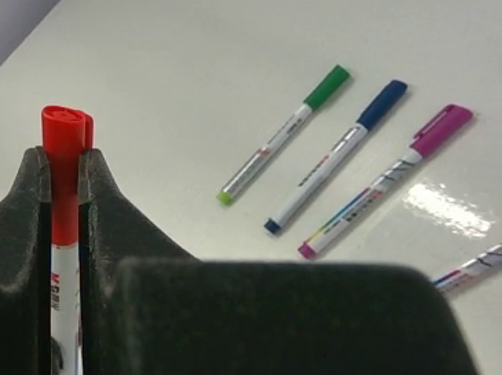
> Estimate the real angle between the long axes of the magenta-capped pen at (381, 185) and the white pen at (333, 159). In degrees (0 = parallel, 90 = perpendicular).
6 degrees
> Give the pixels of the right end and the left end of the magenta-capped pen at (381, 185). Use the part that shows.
(464, 106) and (304, 257)
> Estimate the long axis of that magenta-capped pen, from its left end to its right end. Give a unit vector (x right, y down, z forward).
x=0.71, y=-0.71, z=0.03
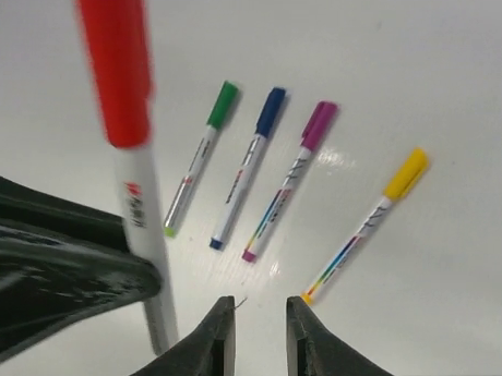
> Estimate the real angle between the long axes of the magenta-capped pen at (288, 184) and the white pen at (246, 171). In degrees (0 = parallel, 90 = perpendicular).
6 degrees
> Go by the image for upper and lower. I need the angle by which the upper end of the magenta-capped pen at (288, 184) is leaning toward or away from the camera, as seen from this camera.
away from the camera by 6 degrees
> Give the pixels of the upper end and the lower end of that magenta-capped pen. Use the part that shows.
(331, 102) and (248, 261)
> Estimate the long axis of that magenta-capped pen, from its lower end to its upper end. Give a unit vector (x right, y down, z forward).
x=0.46, y=-0.89, z=0.06
